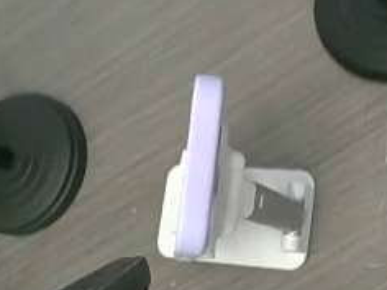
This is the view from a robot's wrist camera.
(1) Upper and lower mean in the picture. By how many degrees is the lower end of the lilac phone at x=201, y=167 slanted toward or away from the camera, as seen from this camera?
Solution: 7° toward the camera
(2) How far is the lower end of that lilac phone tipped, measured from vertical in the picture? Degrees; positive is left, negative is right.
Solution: 6
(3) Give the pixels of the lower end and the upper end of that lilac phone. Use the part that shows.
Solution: x=192, y=258 and x=211, y=75
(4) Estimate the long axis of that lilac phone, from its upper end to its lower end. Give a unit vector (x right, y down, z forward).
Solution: x=-0.11, y=0.98, z=-0.15
